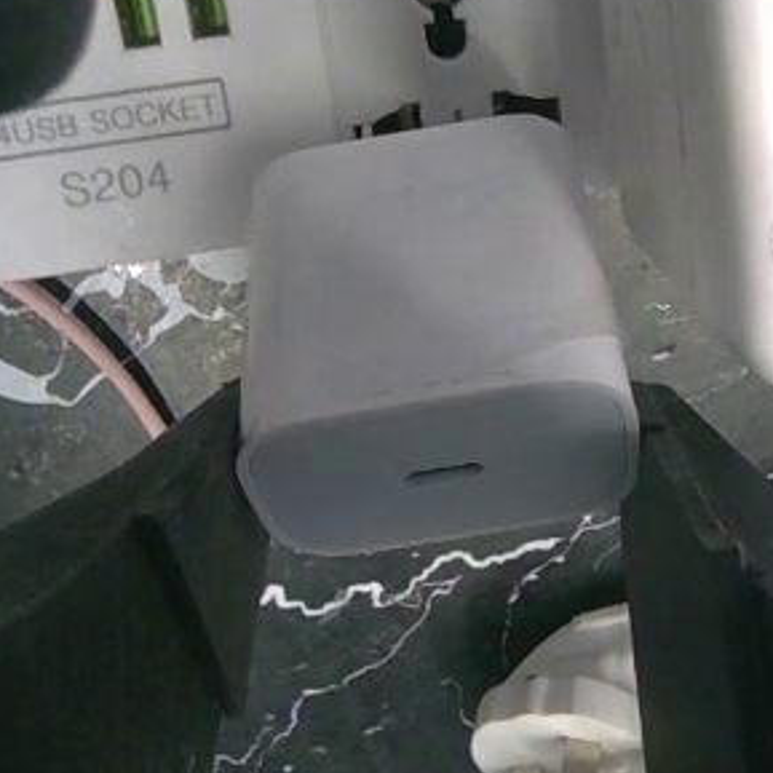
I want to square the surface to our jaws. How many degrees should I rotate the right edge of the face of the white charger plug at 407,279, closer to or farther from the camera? Turn it 6° farther from the camera
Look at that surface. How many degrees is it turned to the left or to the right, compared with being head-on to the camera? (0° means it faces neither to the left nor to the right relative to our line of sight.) 12° to the left
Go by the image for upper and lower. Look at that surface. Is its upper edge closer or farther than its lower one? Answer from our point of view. Farther
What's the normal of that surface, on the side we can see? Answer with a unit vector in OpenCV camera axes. (-0.17, -0.61, -0.77)
